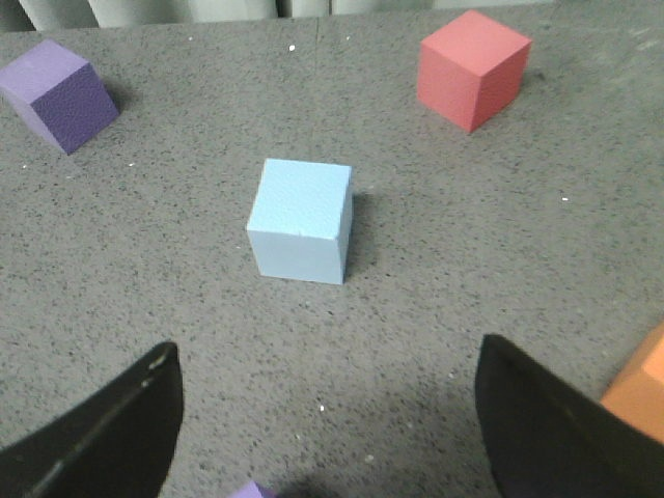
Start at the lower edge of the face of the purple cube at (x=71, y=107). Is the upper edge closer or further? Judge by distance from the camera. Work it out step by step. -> Normal (right, down, forward): [0.81, 0.47, -0.36]
Result: Closer
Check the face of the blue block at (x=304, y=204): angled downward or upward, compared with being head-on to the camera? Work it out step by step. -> Normal (right, down, forward): [-0.05, -0.52, -0.85]
Result: Up
